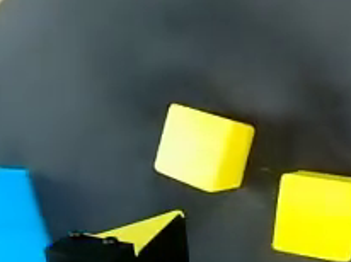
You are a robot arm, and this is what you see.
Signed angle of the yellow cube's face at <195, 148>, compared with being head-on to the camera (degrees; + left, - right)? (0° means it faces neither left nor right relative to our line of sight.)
26

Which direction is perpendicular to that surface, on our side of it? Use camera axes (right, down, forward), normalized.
[-0.49, -0.04, -0.87]

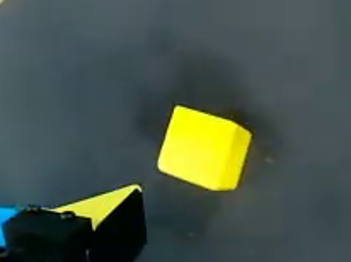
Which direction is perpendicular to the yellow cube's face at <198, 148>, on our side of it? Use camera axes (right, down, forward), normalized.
[-0.38, -0.09, -0.92]

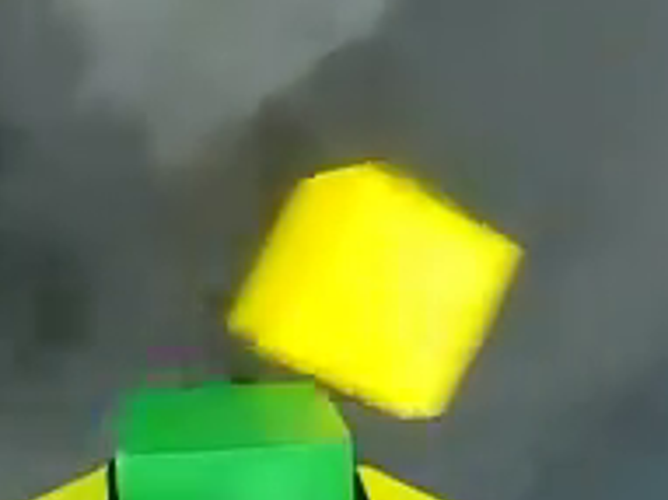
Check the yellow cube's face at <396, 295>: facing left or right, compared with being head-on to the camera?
Right.

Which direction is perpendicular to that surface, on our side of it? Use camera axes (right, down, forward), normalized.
[0.24, 0.07, -0.97]

